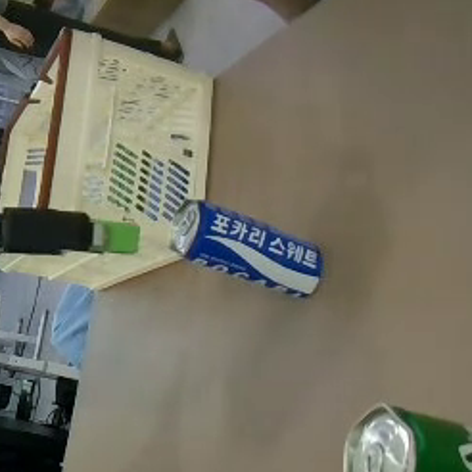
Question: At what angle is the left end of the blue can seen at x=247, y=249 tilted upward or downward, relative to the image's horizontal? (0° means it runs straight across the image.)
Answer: upward by 20 degrees

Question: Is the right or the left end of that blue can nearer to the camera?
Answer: the left end

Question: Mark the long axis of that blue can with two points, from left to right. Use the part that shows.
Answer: x=173, y=223 and x=320, y=277

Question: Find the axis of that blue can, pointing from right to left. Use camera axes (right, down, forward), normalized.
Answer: (-0.86, -0.30, -0.41)

